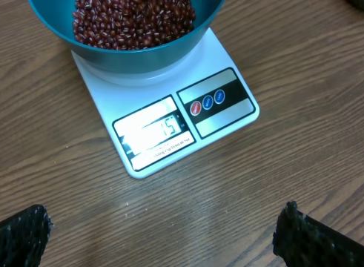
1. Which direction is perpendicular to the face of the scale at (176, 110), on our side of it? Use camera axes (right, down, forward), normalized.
(0.12, -0.20, -0.97)
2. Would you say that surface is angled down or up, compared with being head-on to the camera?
up
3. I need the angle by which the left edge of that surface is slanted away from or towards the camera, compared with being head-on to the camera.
towards by 5°
